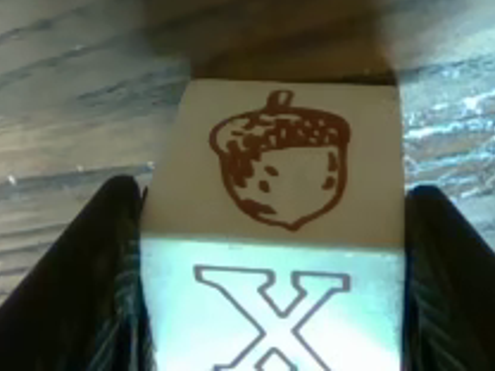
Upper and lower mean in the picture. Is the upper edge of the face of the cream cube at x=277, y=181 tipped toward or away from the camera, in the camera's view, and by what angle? away from the camera by 45°
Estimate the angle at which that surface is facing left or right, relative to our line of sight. left by 4°
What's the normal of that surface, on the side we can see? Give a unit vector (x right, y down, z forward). (-0.07, -0.71, -0.71)
